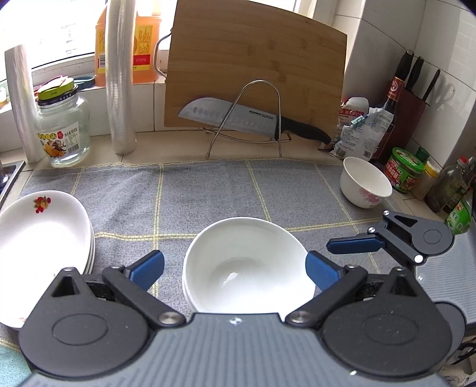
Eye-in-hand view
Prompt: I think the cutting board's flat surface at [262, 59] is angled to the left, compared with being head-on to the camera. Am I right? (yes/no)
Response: no

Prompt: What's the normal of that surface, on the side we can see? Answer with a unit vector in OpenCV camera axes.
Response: [0.28, 0.42, -0.87]

